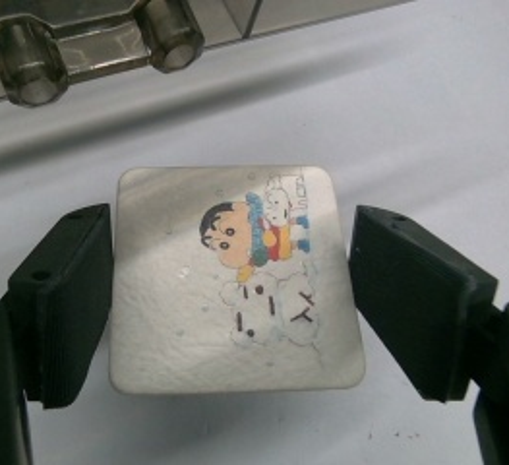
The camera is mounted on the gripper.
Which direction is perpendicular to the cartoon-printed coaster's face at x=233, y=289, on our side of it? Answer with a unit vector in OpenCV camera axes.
[0.14, -0.35, -0.93]

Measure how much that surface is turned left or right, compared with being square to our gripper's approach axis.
Right by 2 deg

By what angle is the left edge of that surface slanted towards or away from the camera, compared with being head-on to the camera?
Towards the camera by 5 deg

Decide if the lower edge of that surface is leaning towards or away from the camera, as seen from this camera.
Towards the camera

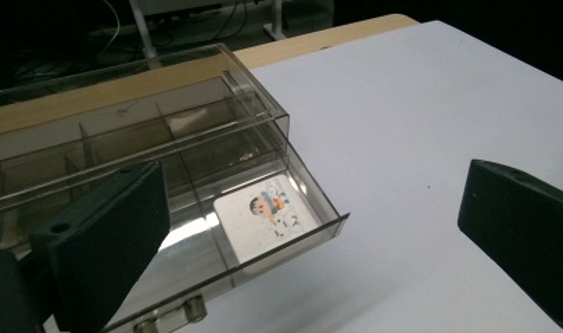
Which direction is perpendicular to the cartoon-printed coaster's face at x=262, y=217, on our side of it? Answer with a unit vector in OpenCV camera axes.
[0.03, -0.60, -0.80]

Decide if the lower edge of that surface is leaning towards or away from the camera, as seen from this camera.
Towards the camera

